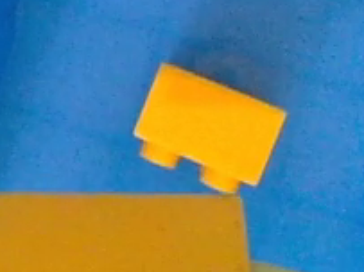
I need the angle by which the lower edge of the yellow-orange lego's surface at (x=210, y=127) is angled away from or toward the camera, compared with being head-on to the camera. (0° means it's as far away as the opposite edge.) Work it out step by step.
Normal (right, down, forward): [-0.07, 0.12, -0.99]
Result: 6 deg away from the camera
